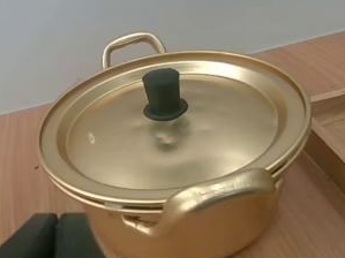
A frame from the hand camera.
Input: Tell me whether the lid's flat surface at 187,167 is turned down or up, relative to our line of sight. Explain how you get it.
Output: Normal (right, down, forward): [-0.14, -0.83, -0.55]
Result: up
